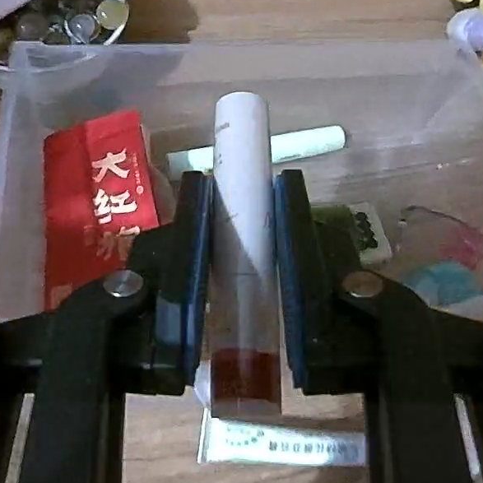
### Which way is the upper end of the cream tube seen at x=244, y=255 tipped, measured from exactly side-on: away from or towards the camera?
Away.

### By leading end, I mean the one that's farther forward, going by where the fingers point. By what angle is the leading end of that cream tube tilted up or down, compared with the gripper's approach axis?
Up by 29°.

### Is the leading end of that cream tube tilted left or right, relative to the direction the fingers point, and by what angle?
0°.

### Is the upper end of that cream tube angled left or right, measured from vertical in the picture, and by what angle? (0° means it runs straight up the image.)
Left by 1°.

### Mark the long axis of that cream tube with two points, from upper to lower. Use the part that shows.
x=242, y=91 and x=246, y=417

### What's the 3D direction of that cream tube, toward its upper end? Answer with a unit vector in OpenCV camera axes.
x=-0.01, y=-0.90, z=0.43

